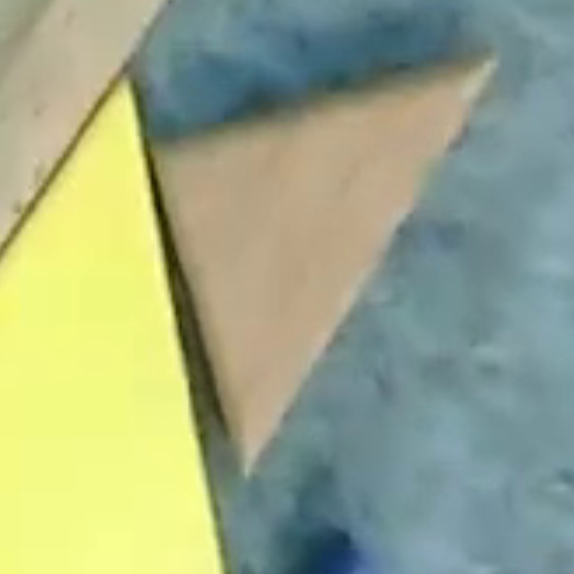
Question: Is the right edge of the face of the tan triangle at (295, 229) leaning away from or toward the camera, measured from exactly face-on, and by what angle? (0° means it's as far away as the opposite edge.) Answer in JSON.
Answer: {"direction": "away", "degrees": 10}

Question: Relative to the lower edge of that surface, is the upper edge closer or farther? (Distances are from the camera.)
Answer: Closer.

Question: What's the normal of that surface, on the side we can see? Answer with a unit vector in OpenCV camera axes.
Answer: [0.17, 0.17, -0.97]

